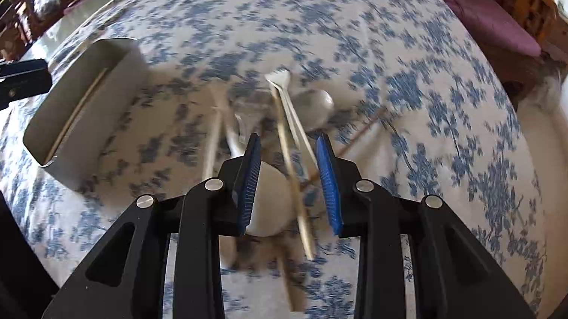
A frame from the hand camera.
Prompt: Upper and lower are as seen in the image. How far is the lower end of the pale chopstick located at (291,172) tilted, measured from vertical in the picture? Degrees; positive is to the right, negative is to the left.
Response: 12

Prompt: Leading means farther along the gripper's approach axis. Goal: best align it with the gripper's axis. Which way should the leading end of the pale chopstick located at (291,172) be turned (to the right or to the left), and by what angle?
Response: turn it to the right by 11 degrees

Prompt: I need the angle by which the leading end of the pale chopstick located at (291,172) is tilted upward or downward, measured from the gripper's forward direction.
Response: upward by 26 degrees

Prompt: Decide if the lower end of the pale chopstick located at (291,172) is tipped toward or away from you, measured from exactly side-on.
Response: toward me

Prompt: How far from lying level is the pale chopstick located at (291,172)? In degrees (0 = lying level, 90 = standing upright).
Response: 4 degrees

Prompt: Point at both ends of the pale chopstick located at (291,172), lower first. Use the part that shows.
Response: (311,260) and (273,82)

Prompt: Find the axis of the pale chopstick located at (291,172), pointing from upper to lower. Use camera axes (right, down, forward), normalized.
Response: x=0.16, y=0.85, z=-0.51

